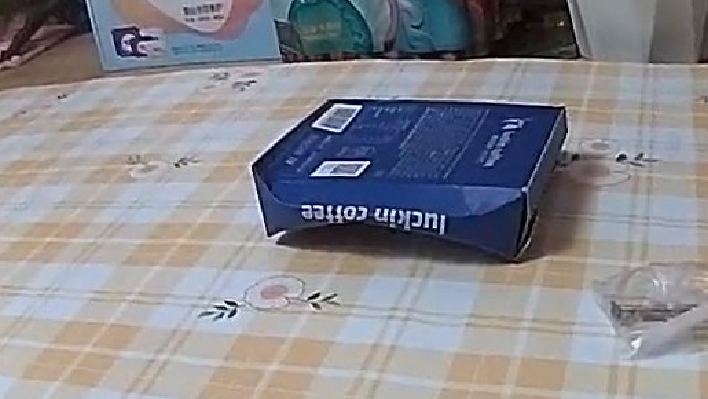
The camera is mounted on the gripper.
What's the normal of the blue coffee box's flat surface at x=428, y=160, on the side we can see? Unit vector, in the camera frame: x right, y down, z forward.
(-0.17, -0.88, -0.44)
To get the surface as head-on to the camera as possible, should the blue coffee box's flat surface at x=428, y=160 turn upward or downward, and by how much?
turn it down by 65°
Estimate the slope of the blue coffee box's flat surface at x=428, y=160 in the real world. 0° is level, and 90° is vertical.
2°
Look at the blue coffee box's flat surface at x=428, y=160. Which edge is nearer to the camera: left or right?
right
